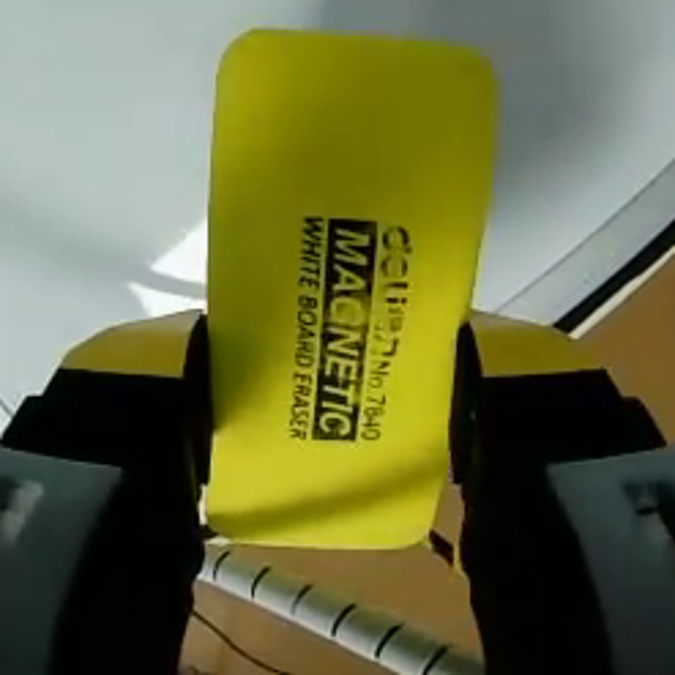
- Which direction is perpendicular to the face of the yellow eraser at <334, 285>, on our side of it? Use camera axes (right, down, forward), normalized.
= [0.05, 0.40, -0.91]
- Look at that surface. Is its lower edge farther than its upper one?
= yes
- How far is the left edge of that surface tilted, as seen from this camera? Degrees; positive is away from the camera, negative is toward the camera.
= -3
